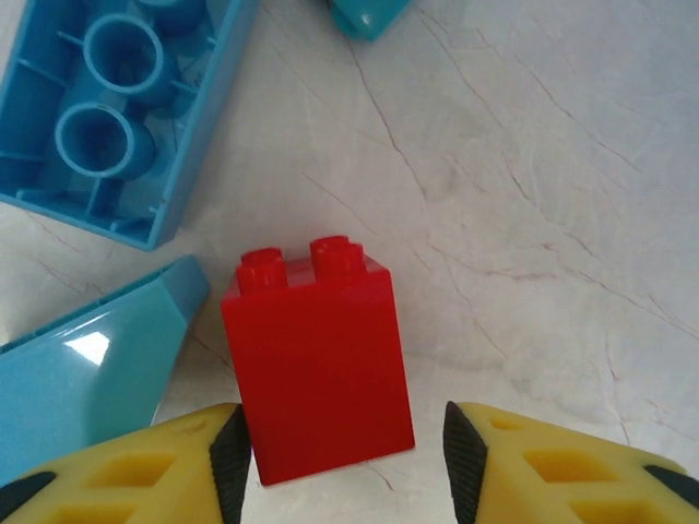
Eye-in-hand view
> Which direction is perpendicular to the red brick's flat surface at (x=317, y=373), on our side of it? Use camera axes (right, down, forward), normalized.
(0.17, 0.13, -0.98)
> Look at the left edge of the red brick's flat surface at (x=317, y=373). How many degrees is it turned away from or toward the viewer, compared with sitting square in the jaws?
toward by 9°
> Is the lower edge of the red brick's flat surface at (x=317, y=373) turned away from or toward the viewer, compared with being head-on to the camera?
away
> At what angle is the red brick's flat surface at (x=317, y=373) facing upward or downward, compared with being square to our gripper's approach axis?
up by 18°
